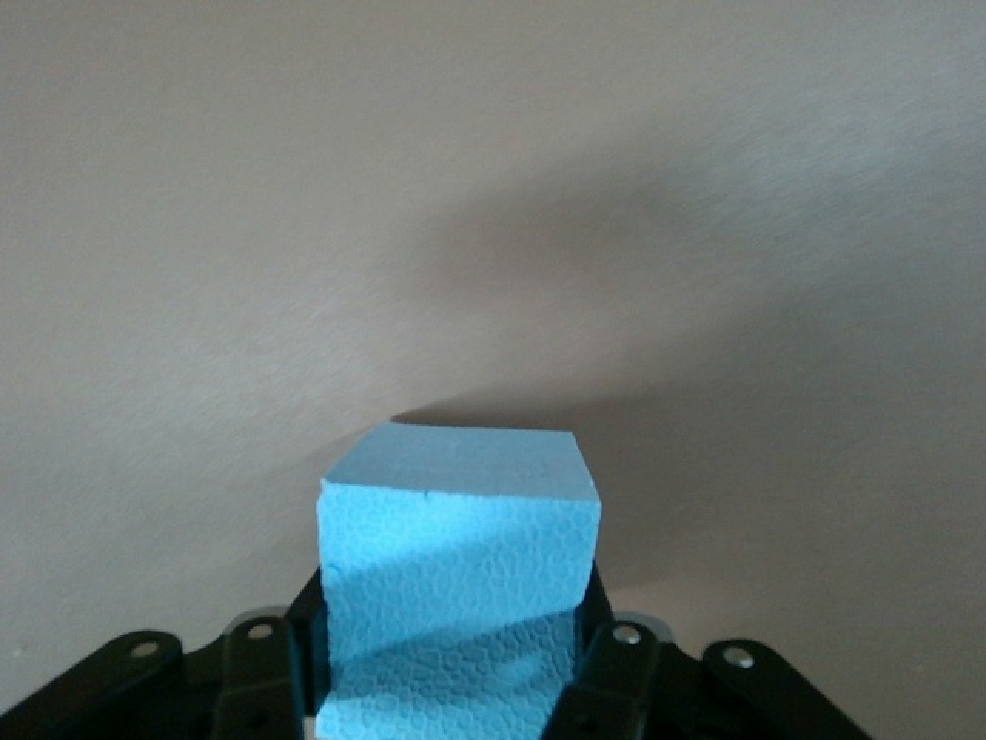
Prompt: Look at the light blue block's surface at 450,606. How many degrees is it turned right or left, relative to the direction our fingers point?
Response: right by 2°

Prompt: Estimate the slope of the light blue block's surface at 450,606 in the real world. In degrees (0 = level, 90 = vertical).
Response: 4°

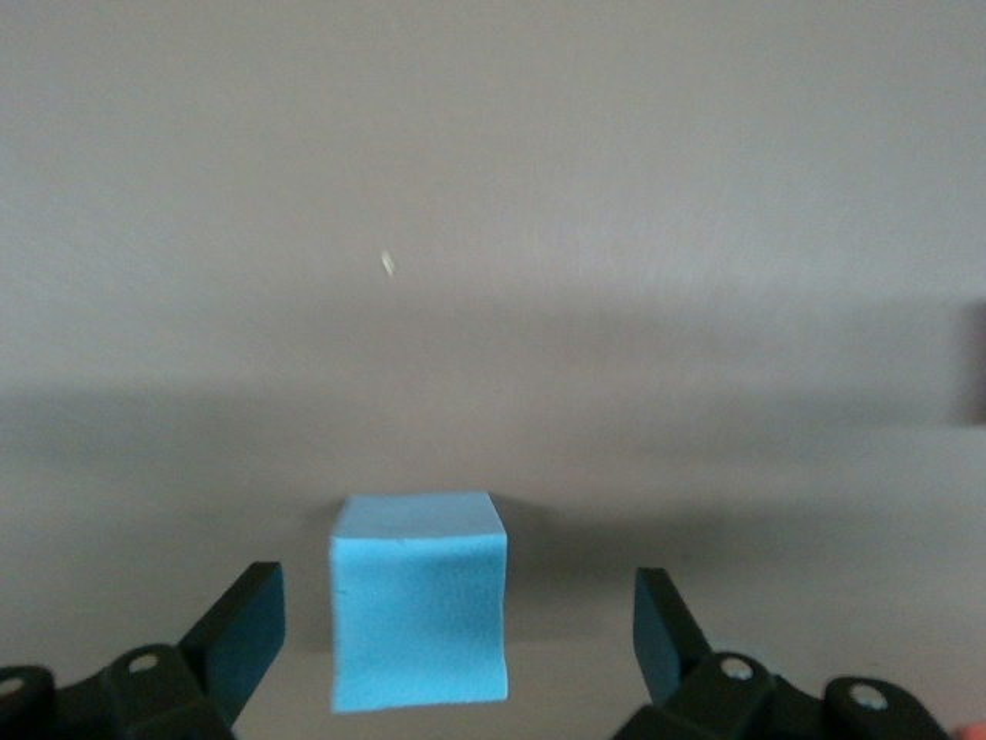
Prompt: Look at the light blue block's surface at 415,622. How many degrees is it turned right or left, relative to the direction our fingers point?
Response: right by 7°

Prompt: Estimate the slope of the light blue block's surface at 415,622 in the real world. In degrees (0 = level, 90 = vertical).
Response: 1°

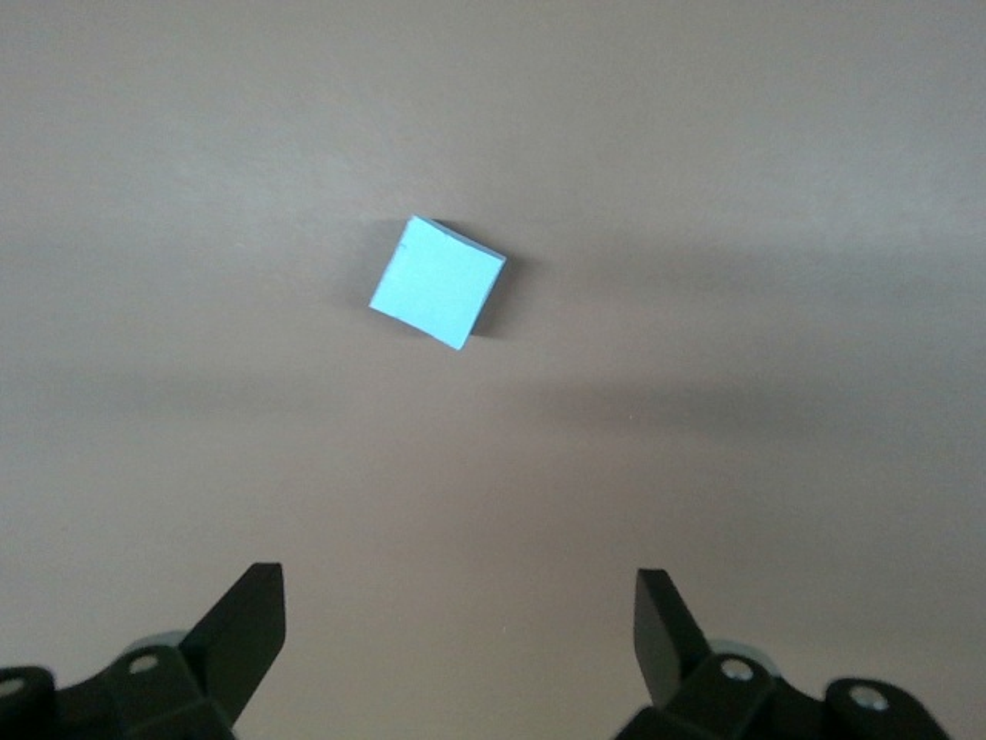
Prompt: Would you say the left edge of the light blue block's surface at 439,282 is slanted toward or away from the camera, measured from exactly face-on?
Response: away

